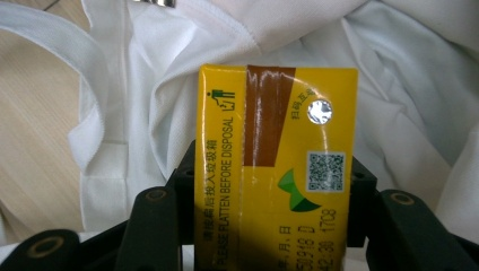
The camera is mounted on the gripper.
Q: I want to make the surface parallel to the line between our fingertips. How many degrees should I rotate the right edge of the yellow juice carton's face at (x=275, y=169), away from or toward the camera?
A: turn it away from the camera by 3 degrees
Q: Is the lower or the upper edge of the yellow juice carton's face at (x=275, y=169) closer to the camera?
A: upper
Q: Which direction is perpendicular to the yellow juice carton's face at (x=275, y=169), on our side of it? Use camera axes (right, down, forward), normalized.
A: [-0.04, 0.08, -1.00]
